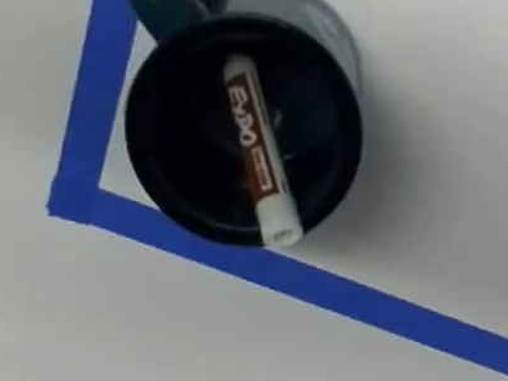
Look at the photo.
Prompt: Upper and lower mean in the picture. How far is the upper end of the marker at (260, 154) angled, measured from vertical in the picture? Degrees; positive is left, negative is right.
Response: 15

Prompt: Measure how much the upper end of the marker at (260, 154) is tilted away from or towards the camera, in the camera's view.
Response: away from the camera by 32°

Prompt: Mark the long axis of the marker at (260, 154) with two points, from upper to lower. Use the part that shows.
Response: (234, 54) and (284, 248)

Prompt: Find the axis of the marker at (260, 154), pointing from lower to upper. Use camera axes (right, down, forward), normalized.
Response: x=-0.22, y=-0.84, z=0.50

